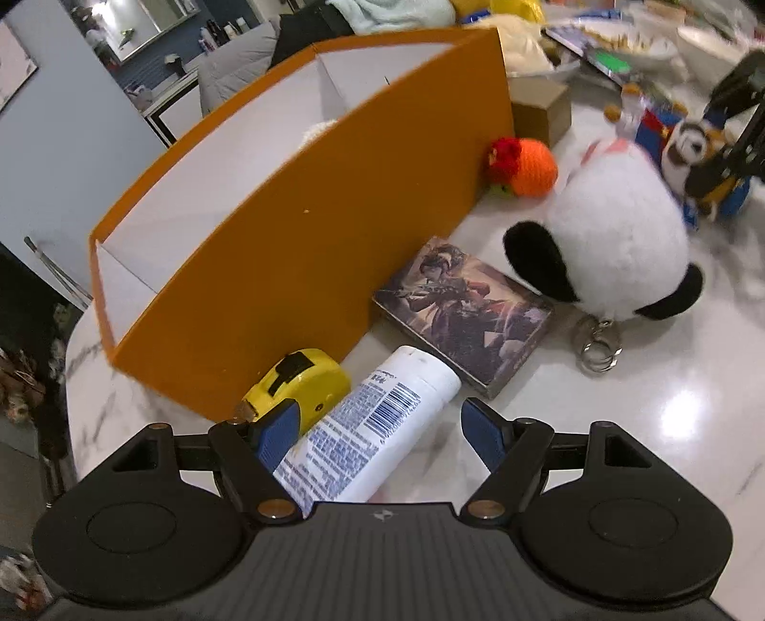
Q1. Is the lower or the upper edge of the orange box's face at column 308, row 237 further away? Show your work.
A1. Normal (right, down, forward): [0.69, 0.43, -0.59]
Result: The lower edge

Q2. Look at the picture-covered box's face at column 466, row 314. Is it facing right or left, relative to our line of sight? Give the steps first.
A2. Normal (right, down, forward): [-0.32, -0.51, -0.80]
Result: Left

